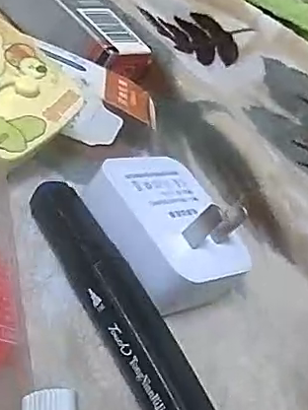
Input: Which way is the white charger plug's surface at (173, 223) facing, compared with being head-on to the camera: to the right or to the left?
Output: To the right
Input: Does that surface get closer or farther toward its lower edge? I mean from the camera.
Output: Closer
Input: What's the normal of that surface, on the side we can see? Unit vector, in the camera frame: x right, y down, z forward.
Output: (0.52, -0.64, -0.57)
